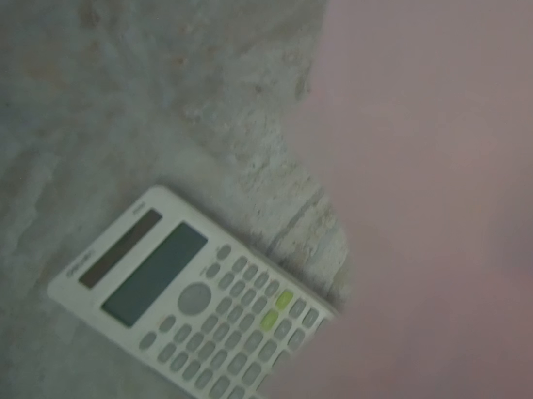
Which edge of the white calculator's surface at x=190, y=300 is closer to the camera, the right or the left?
right
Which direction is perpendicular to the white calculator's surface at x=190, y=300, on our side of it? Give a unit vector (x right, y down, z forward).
[-0.21, -0.11, -0.97]
